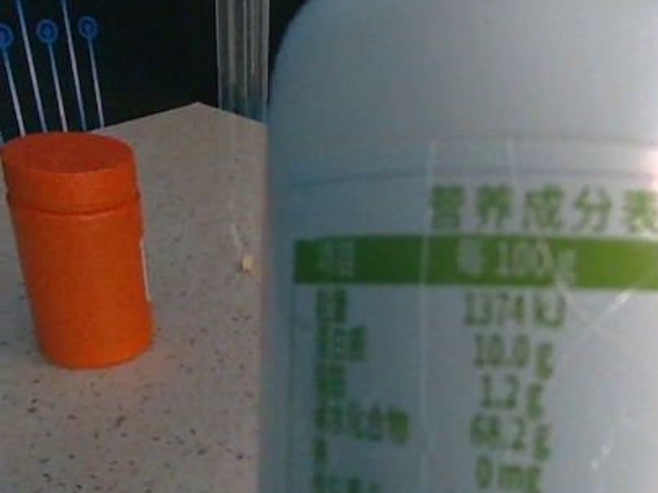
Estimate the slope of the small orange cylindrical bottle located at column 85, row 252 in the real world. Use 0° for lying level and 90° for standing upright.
88 degrees
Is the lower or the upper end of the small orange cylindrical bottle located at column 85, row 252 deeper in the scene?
the lower end
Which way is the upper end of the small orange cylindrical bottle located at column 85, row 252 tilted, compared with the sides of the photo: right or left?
left
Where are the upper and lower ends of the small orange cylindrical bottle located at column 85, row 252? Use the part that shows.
column 68, row 132 and column 101, row 367
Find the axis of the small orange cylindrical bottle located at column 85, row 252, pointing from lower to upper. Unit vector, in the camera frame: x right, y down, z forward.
[0.07, -0.89, -0.46]
